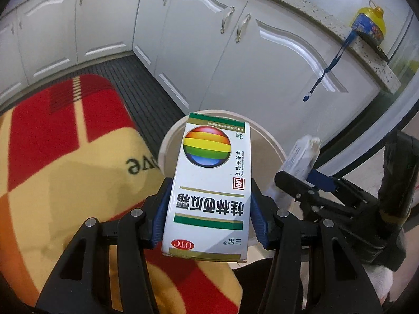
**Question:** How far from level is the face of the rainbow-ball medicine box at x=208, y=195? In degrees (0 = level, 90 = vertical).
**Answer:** 13 degrees

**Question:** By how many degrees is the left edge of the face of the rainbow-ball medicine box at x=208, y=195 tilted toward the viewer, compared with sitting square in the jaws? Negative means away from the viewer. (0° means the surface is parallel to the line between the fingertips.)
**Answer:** 7

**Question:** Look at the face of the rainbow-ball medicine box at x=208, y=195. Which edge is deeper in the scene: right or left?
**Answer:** Right

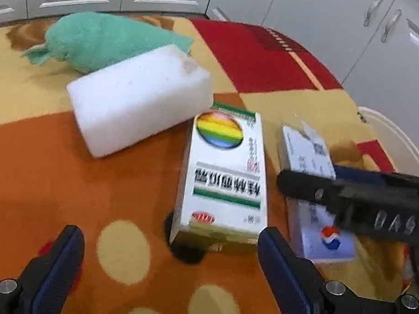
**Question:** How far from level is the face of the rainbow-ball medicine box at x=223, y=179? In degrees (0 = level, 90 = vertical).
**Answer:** 1 degree

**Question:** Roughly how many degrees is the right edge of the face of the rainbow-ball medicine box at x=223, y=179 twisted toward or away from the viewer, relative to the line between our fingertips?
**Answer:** Away by 11 degrees

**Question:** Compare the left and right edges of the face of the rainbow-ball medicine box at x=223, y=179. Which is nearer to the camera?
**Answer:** Left

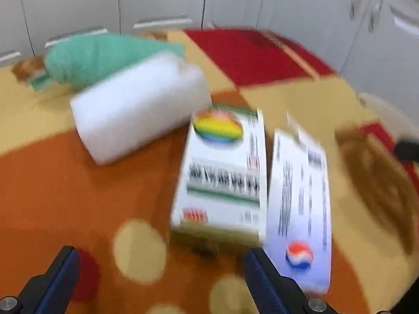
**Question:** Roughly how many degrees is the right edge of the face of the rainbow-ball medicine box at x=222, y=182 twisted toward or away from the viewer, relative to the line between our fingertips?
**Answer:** Away by 1 degree

